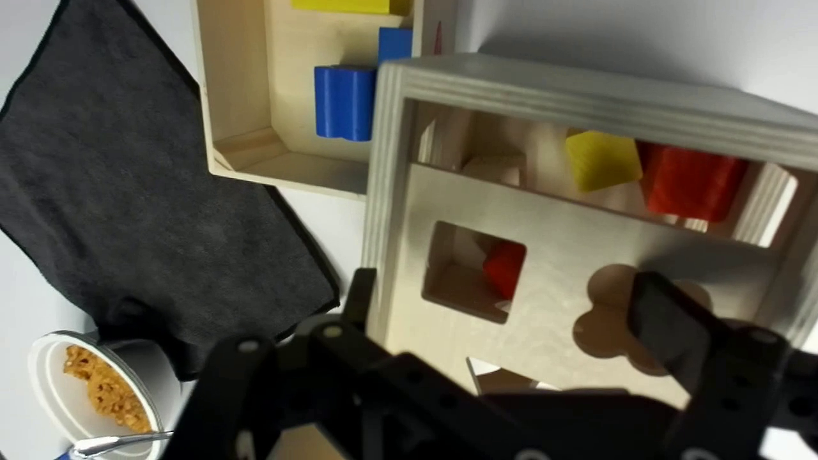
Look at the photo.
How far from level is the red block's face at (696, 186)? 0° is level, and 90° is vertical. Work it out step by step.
Normal (right, down, forward): (-0.48, 0.36, -0.80)
Up: (-0.33, 0.36, -0.87)
Result: 10°.
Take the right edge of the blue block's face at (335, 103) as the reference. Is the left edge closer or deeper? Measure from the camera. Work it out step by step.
Normal (right, down, forward): (-0.26, 0.30, -0.92)
Result: Deeper.
